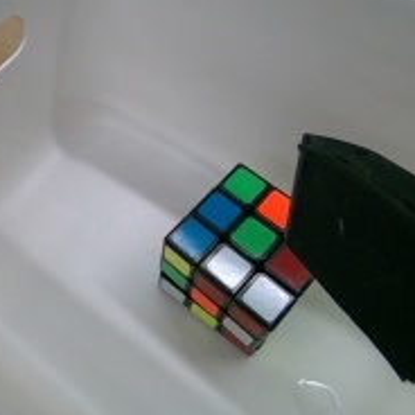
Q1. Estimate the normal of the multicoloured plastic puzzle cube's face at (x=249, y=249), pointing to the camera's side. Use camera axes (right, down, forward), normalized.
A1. x=0.12, y=-0.44, z=-0.89

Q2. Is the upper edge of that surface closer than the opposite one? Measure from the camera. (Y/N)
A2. N

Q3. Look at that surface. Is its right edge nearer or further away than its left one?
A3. further away

